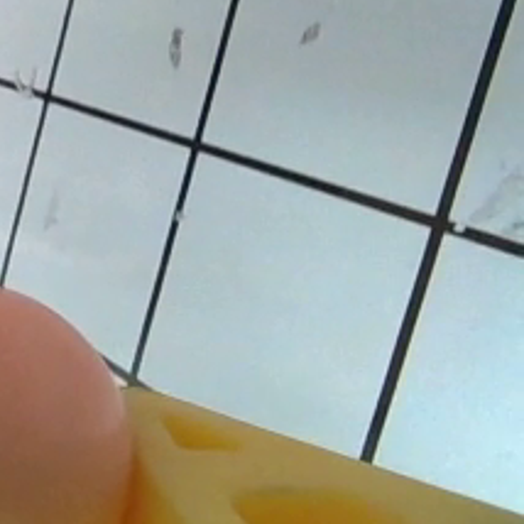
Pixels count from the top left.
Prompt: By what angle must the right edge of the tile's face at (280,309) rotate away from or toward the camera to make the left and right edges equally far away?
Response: Turn it away from the camera by 41°

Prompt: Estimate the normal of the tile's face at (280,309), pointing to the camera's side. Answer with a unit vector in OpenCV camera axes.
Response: (-0.66, -0.06, -0.75)

